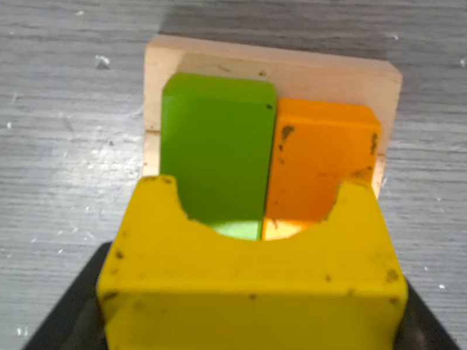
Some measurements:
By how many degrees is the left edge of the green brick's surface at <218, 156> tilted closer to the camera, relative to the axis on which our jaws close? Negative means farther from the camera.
-1
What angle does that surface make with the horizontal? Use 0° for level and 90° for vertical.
2 degrees
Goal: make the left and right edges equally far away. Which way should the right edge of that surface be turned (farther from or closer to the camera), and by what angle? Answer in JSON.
{"turn": "farther", "degrees": 7}
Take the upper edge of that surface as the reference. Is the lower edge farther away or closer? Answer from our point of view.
Farther away
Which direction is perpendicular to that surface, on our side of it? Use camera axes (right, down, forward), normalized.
(-0.08, 0.51, -0.86)
